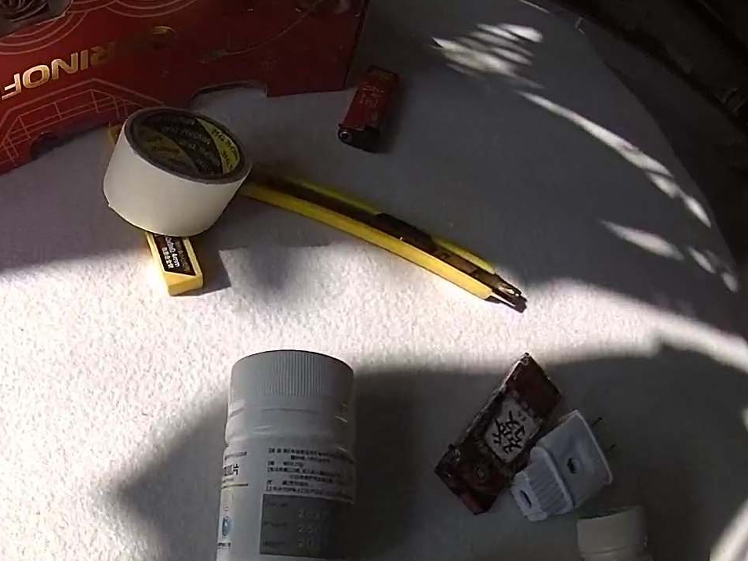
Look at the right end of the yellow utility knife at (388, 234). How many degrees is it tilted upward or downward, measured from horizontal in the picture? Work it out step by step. Ends: right (525, 308); left (243, 181)
Result: Down by 24 degrees.
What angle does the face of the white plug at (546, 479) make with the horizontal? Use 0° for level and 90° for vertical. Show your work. Normal (right, down, forward): x=0.22, y=-0.50, z=-0.83
Up: x=0.30, y=-0.50, z=-0.81
Result: 4 degrees.
